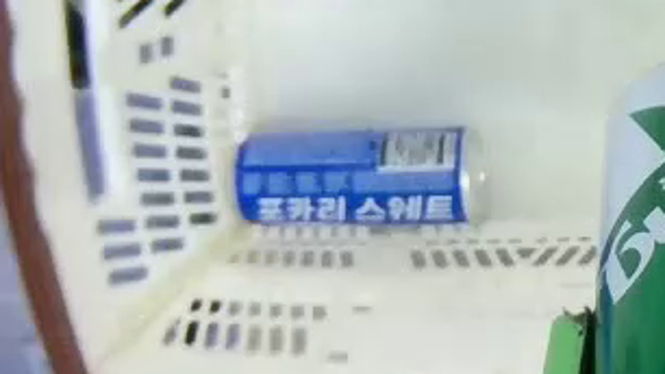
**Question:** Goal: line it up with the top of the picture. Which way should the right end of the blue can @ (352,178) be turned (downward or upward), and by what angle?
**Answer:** Turn it downward by 2 degrees

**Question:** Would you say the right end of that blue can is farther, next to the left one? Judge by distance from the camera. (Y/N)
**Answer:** N

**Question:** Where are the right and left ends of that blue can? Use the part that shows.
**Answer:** (468,173) and (236,183)

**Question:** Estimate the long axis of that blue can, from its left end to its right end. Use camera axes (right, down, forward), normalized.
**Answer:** [0.94, -0.04, -0.34]

